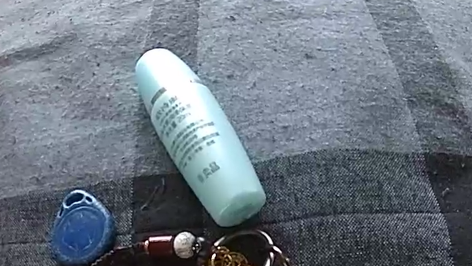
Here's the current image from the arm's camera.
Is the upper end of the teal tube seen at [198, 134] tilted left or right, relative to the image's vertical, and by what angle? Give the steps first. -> Ends: upper [148, 50]; lower [247, 219]
Result: Left by 30 degrees
